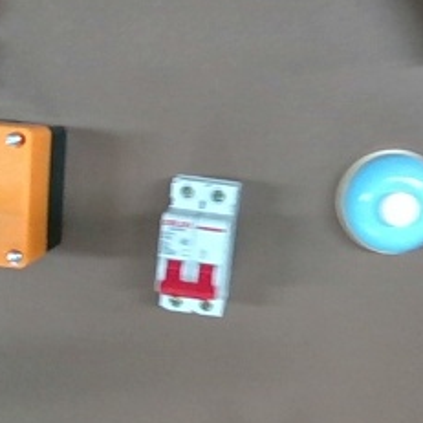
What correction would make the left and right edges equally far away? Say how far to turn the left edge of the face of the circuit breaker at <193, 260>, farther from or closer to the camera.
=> Turn it closer to the camera by 8 deg
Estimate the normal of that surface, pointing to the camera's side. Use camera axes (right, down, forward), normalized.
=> (-0.11, 0.06, -0.99)
